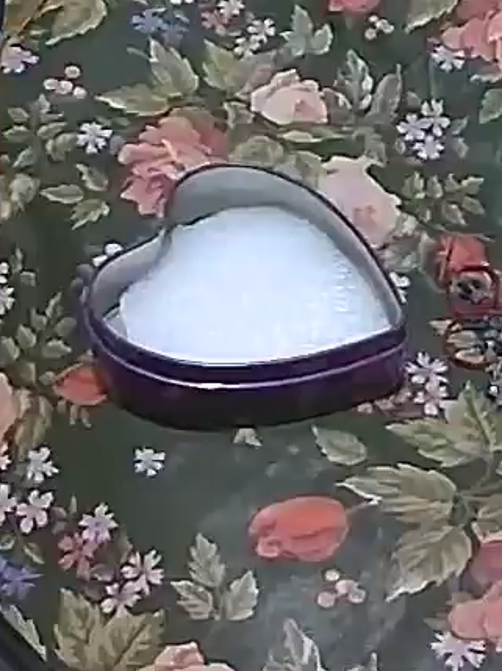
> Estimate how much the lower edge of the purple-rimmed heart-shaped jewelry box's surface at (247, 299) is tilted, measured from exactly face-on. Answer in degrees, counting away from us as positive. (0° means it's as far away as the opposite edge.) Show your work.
Normal (right, down, forward): x=-0.07, y=-0.68, z=-0.73
Result: -45
